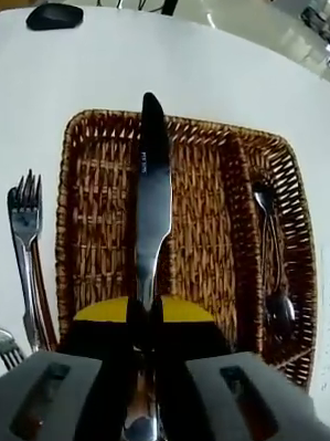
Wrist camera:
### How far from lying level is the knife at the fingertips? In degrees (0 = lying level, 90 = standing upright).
1 deg

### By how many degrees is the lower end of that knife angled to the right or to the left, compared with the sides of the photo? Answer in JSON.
{"direction": "left", "degrees": 3}

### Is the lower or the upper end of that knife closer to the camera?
the lower end

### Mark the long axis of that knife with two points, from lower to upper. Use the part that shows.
(146, 311) and (157, 93)

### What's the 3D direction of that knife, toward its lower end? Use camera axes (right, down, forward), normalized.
x=-0.03, y=0.97, z=-0.24

